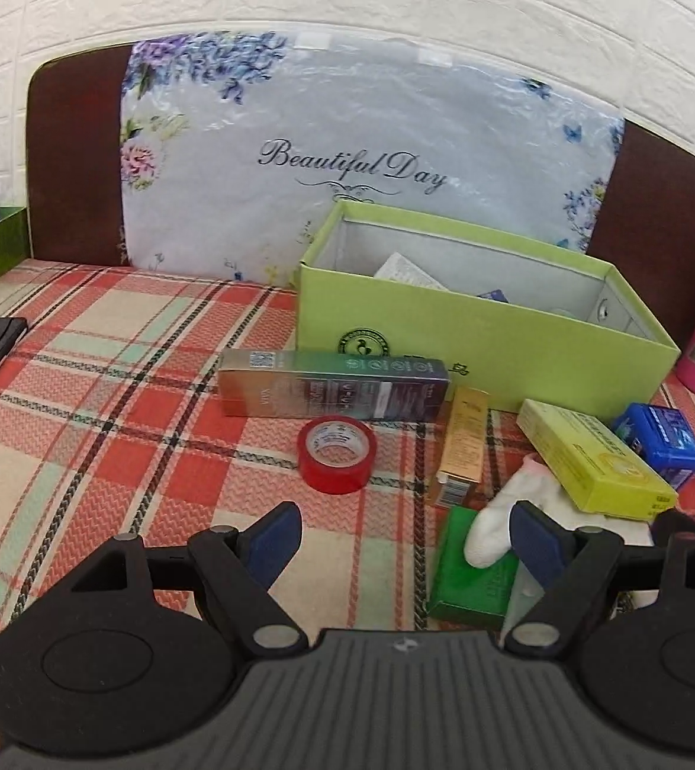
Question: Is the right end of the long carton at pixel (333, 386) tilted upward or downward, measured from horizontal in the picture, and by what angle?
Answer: Down by 3°.

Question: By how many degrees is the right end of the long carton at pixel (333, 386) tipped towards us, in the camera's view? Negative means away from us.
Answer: -6

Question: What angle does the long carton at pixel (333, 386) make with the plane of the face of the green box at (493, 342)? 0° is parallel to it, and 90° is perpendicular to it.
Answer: 12°.

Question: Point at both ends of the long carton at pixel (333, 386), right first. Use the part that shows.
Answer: (449, 392) and (217, 380)

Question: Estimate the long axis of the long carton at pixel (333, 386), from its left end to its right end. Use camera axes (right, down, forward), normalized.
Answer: [0.99, 0.05, 0.14]

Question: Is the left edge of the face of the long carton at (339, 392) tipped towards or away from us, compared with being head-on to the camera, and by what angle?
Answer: Towards by 5°.

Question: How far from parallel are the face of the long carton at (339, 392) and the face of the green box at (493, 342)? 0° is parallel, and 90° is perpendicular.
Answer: 13°.

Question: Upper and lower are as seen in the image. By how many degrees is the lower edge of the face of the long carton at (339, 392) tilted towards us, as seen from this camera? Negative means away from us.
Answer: -39

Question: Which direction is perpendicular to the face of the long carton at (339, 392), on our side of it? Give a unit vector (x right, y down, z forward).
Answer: [0.08, 0.62, -0.78]

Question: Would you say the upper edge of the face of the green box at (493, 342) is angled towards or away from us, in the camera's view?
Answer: Towards.

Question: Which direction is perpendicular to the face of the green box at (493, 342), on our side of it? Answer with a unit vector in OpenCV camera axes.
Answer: [-0.14, 0.65, -0.74]

